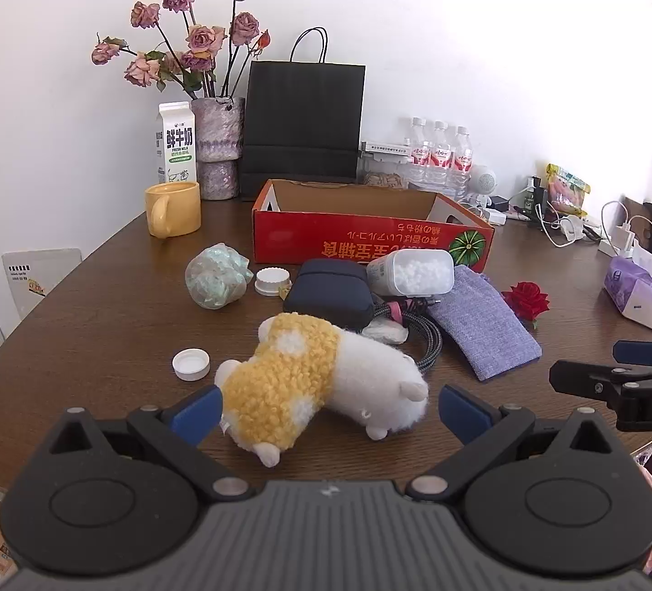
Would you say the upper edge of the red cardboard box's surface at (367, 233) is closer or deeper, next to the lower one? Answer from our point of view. closer
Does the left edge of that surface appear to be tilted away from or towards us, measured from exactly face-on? towards us
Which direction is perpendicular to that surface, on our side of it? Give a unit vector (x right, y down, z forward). x=0.07, y=0.52, z=-0.85
